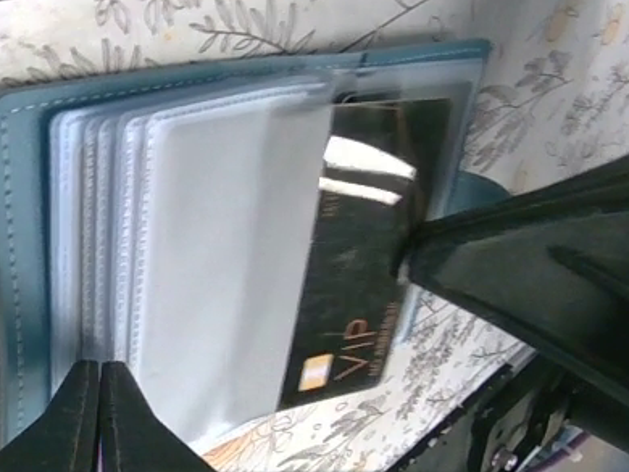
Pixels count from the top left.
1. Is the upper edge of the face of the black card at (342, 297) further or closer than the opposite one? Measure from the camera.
Closer.
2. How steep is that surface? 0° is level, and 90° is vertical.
8°.
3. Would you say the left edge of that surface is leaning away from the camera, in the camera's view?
Nope.
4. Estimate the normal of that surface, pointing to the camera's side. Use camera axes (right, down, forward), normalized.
x=0.66, y=0.39, z=-0.64
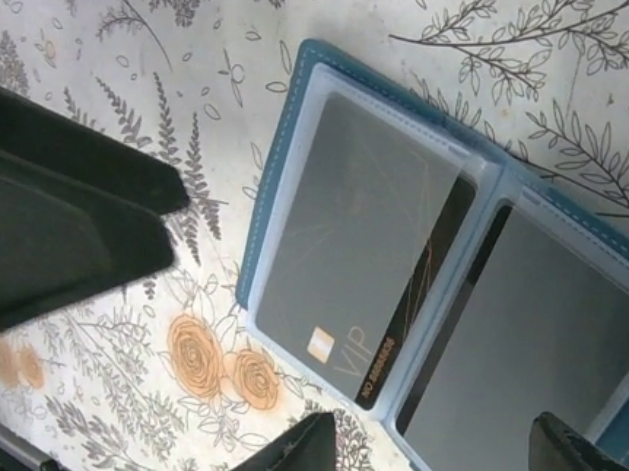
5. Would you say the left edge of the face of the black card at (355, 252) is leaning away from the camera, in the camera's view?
Yep.
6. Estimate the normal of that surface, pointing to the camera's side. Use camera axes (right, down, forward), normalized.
x=-0.66, y=0.11, z=-0.74
